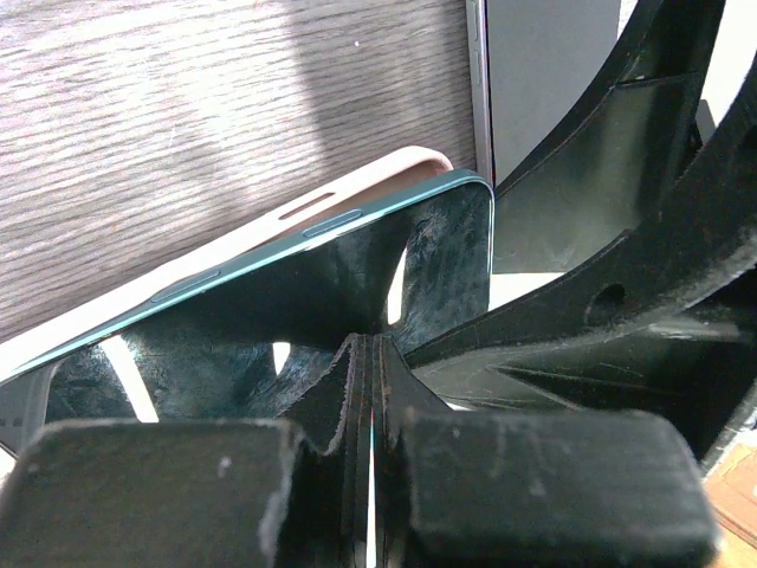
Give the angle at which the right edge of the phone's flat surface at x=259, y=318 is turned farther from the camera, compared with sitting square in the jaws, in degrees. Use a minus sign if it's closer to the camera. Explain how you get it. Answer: Normal (right, down, forward): (0.47, 0.42, -0.77)
Line between the fingertips: (1.00, 0.00, 0.01)
Result: 28
